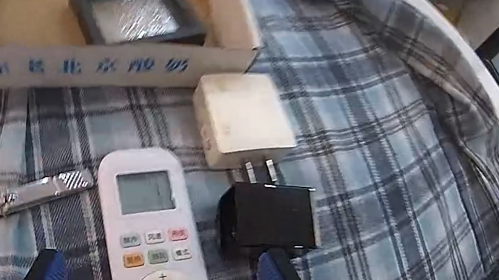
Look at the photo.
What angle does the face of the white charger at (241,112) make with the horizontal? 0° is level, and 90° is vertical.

1 degree

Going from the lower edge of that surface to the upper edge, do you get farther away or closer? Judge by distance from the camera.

farther away

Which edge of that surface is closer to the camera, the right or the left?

left

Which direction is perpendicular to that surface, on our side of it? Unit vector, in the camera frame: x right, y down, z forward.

x=0.41, y=-0.47, z=-0.78

